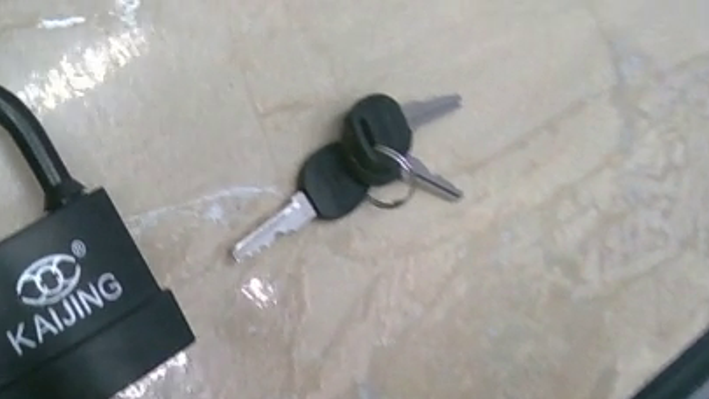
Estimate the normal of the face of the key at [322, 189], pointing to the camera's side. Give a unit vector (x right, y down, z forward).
[0.46, -0.11, -0.88]
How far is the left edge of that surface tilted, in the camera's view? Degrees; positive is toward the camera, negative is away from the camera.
25
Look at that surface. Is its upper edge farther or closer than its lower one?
farther
